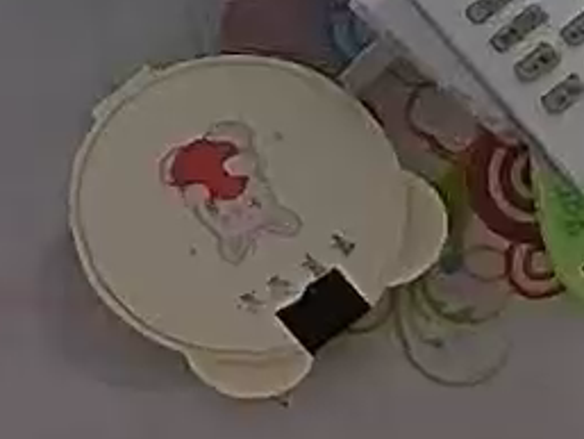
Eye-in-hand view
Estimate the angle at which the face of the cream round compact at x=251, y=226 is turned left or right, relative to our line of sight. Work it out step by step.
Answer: Normal (right, down, forward): x=0.05, y=0.04, z=-1.00
Result: 2 degrees right
